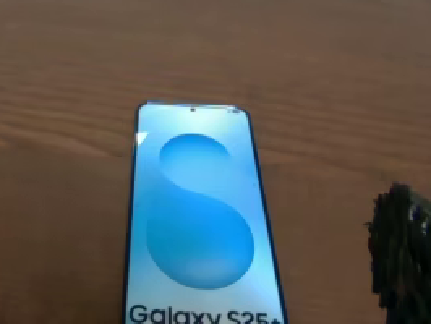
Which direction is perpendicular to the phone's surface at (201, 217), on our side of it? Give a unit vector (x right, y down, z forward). [0.13, -0.68, -0.72]
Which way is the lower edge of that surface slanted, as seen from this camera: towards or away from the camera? towards the camera
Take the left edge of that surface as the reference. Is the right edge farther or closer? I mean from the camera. farther
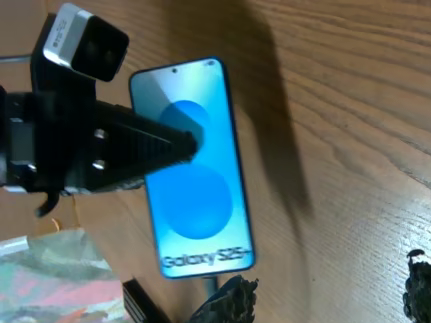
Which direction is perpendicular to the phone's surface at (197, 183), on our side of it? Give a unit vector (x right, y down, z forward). [-0.38, -0.02, -0.92]
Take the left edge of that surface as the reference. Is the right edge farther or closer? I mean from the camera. closer
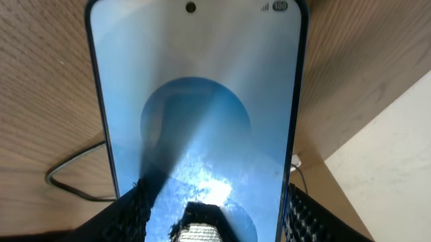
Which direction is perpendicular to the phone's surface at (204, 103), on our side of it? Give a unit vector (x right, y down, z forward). [-0.09, 0.34, -0.94]
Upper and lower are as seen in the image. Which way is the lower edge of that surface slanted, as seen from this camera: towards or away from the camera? away from the camera
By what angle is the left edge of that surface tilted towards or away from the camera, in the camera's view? 8° away from the camera
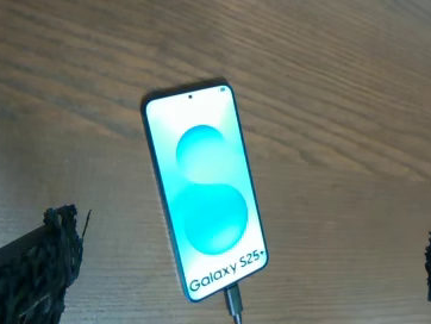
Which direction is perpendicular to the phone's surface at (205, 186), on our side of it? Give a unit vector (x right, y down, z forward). [0.44, 0.07, -0.90]
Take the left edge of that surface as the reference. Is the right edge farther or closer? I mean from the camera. farther
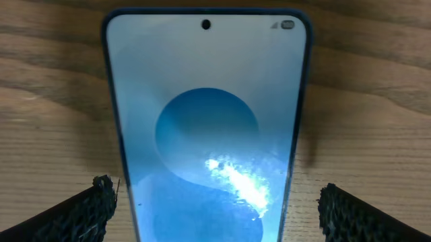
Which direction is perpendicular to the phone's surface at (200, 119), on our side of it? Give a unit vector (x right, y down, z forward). [0.02, 0.31, -0.95]
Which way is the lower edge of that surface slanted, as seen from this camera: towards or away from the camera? away from the camera
